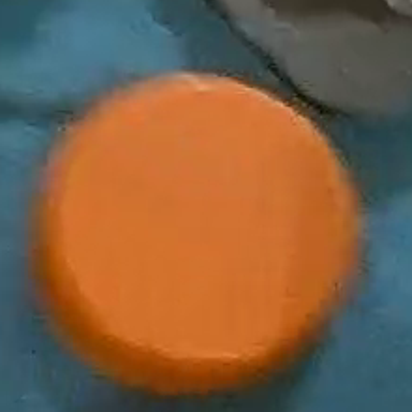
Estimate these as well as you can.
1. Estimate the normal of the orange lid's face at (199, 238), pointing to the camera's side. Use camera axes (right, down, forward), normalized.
(0.18, -0.33, -0.93)
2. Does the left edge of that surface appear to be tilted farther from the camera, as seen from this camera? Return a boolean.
false
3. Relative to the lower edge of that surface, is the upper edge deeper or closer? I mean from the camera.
deeper
